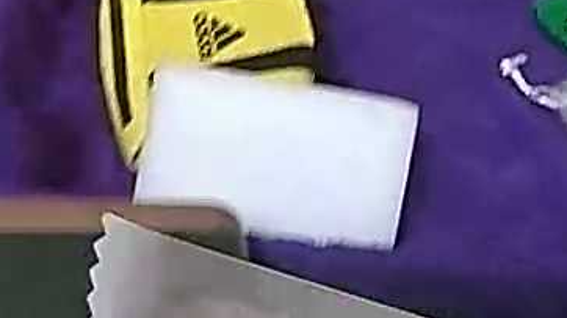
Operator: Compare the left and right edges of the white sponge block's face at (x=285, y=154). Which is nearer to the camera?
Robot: Left.
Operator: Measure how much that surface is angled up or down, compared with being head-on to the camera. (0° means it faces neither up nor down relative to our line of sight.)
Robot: 1° down.
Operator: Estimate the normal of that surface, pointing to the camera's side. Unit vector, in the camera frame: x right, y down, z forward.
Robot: (0.14, 0.02, -0.99)
